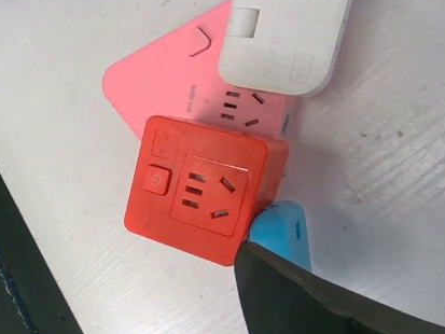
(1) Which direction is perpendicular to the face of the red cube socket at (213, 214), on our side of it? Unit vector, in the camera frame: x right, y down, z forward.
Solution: x=-0.23, y=0.02, z=-0.97
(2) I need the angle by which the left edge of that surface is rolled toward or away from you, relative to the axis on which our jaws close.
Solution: 27° away from me.
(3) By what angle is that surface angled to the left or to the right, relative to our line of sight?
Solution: 15° to the left.
